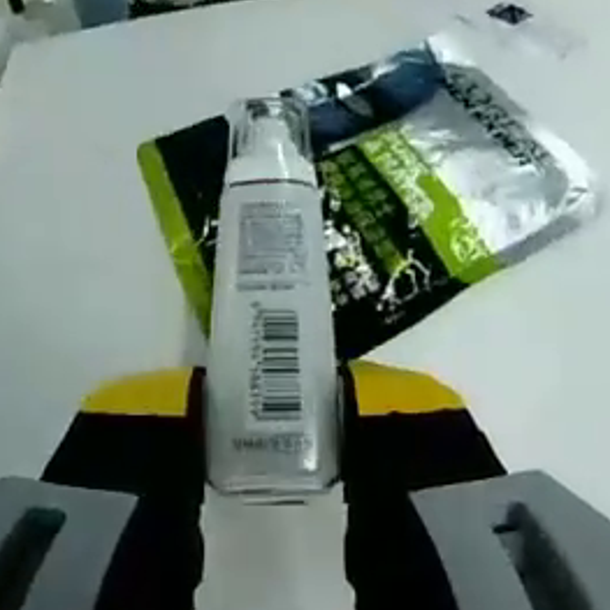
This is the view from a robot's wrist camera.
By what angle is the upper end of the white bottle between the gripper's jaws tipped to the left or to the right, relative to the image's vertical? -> 0 degrees
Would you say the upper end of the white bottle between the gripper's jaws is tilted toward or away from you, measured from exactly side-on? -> Away
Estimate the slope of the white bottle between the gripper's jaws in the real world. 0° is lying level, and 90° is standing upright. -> 1 degree
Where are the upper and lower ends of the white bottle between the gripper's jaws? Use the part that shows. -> (268,98) and (271,499)
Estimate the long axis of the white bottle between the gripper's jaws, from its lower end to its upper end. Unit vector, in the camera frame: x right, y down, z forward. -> [-0.05, -0.90, 0.43]
